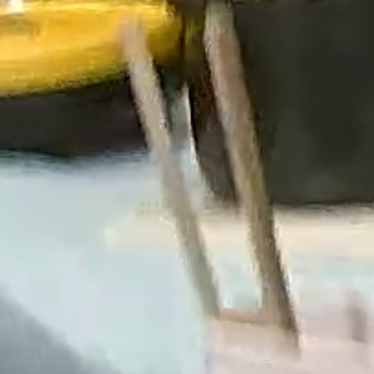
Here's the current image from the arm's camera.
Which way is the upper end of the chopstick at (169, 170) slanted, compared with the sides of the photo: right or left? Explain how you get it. Ends: upper (127, 20); lower (217, 319)
Result: Left.
